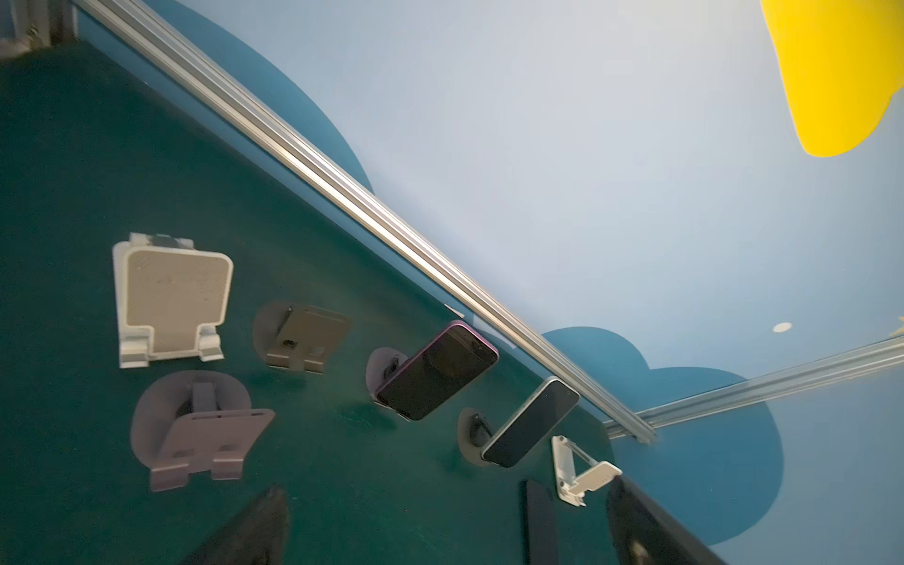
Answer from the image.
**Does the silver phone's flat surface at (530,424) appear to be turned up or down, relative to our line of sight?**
Down

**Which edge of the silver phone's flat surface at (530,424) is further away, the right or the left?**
The right edge

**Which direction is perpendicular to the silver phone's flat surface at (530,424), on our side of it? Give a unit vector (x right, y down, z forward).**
x=0.26, y=0.38, z=-0.89

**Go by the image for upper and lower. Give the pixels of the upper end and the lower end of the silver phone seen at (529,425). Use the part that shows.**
(570,384) and (487,466)

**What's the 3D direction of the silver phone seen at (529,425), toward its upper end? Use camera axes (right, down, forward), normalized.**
x=0.66, y=-0.74, z=-0.13

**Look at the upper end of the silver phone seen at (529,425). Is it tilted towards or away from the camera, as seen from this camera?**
Towards the camera

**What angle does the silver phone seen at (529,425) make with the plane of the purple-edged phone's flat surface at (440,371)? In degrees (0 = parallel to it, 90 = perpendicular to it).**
14 degrees

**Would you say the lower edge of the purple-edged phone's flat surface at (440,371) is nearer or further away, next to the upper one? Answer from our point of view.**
Further away

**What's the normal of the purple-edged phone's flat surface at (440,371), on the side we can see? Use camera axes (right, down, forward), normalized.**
x=-0.04, y=0.45, z=-0.89

